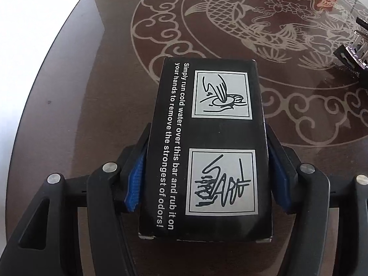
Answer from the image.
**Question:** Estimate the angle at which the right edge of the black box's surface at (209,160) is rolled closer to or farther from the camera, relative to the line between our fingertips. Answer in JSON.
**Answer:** {"direction": "none", "degrees": 0}

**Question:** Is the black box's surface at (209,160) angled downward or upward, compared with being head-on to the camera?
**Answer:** up

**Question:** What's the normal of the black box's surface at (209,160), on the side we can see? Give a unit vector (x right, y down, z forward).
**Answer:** x=-0.08, y=-0.36, z=-0.93

